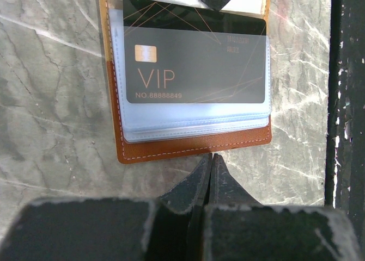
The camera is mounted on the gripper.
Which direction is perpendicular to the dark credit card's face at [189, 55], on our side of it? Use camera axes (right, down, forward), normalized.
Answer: [0.24, 0.10, -0.96]
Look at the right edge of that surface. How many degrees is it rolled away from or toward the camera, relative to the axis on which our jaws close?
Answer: 24 degrees away
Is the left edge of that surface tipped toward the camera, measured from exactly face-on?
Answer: yes
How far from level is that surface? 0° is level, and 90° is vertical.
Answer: 1 degree
